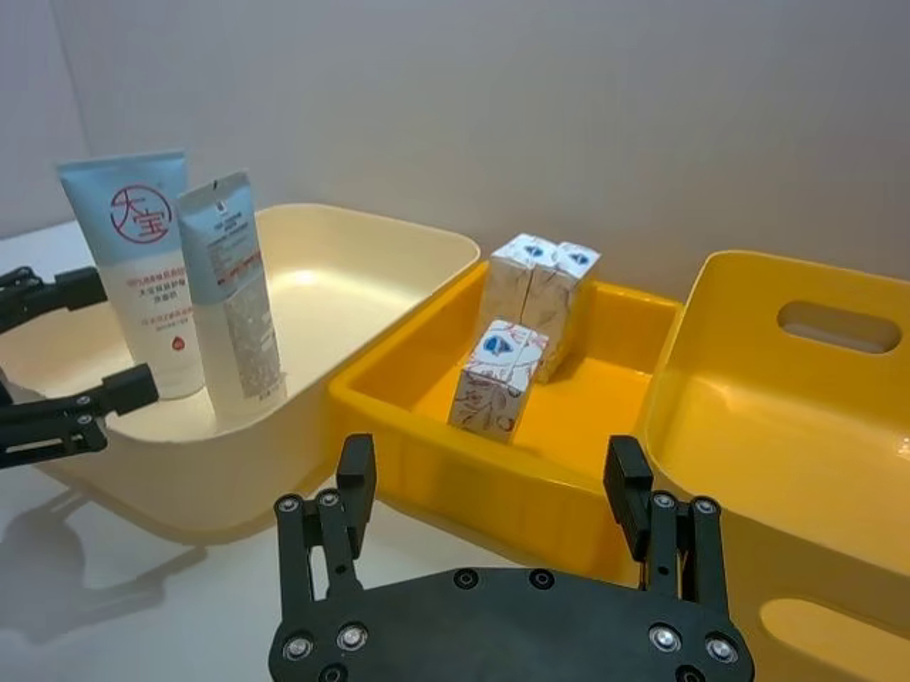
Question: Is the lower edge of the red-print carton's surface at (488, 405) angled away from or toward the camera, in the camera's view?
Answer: away

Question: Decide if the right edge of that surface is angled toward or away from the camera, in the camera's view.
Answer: toward

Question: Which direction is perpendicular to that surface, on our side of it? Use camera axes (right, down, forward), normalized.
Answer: (-0.32, 0.47, -0.82)

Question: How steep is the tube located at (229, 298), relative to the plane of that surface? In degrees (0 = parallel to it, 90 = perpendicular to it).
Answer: 6°

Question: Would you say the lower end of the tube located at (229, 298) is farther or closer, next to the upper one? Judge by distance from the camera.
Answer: farther

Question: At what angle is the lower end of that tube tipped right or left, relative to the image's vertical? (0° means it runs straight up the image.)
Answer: right by 9°

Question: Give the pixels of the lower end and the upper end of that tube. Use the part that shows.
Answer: (248, 416) and (210, 173)

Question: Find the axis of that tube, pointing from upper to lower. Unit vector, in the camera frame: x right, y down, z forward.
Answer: (-0.01, 0.92, 0.40)

